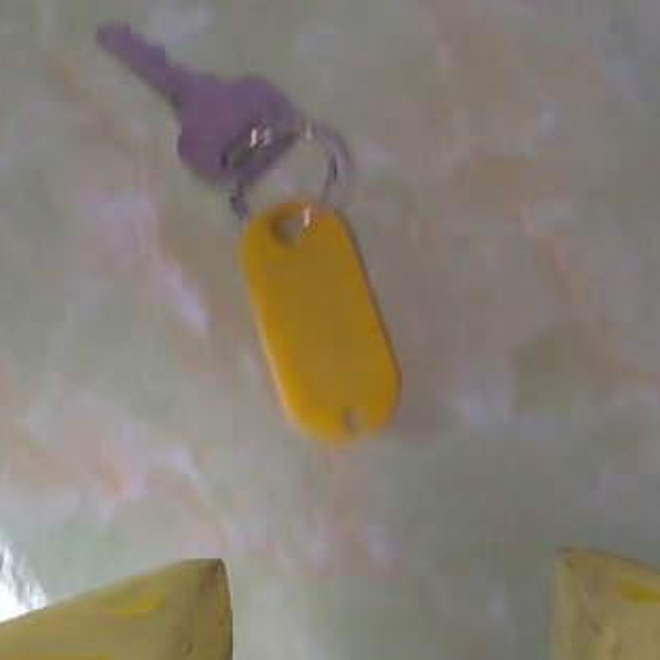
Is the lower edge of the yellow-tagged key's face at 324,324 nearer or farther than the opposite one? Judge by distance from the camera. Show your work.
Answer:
Normal (right, down, forward): x=-0.02, y=-0.23, z=-0.97
Result: nearer
